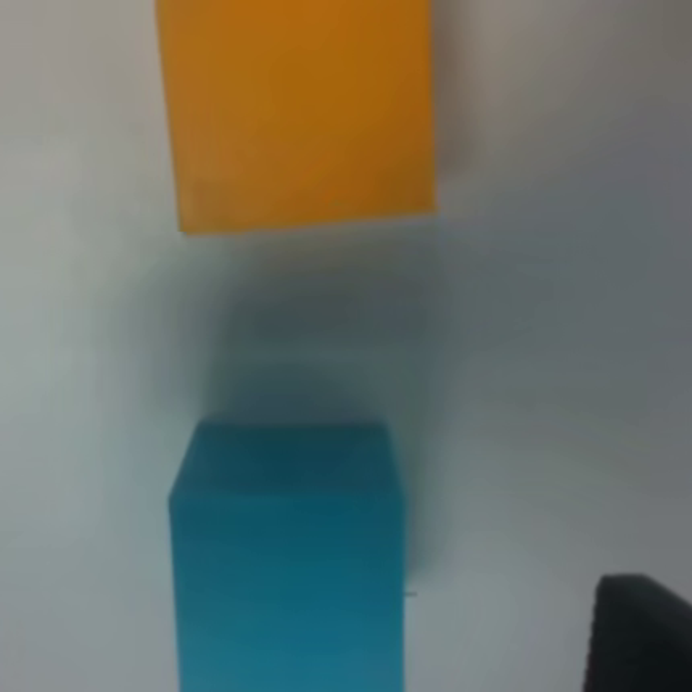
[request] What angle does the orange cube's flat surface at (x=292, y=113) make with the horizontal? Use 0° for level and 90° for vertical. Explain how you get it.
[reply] Normal (right, down, forward): [0.07, 0.21, -0.98]
Up: [0.04, 0.22, -0.98]
Result: 2 degrees.
